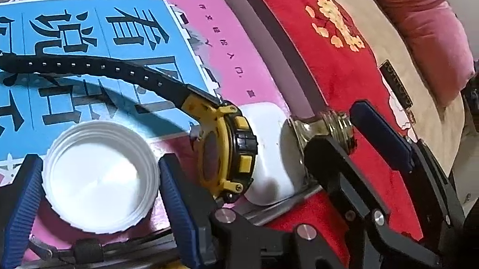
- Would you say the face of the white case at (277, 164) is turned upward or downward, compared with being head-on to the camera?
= Up
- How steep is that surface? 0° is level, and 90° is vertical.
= 8 degrees
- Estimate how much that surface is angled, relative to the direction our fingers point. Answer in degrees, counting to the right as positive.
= 1
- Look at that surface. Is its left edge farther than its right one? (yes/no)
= No
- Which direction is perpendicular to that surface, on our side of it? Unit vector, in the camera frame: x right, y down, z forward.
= x=0.44, y=-0.36, z=-0.82
